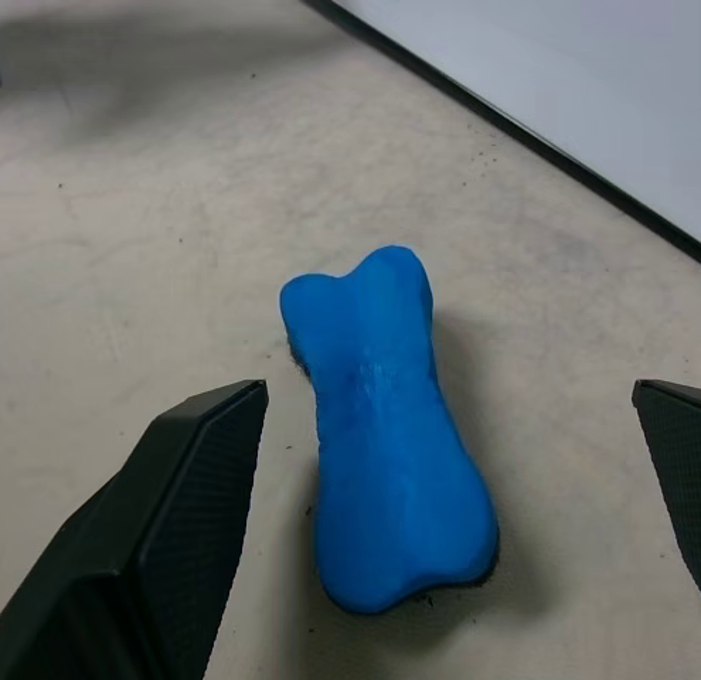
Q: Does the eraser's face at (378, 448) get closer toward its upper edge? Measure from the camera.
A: nope
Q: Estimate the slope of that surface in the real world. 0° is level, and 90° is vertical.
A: 17 degrees
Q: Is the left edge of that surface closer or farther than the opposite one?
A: farther
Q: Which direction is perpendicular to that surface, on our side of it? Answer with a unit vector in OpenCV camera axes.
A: [-0.34, -0.49, -0.80]
